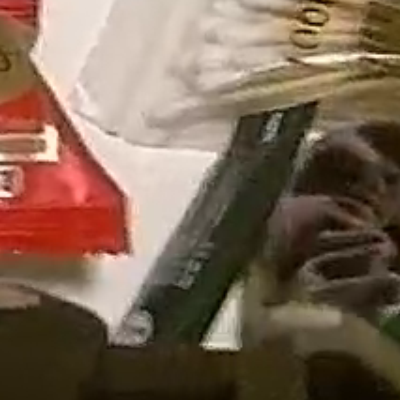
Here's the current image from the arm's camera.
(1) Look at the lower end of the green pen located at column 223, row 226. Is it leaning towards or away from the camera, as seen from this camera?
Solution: Towards
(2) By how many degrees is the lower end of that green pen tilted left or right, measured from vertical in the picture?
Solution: Left by 29°
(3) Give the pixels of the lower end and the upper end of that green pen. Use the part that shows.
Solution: column 148, row 355 and column 292, row 95
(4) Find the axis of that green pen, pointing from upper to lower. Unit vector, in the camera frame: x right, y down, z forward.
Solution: [-0.46, 0.79, -0.41]
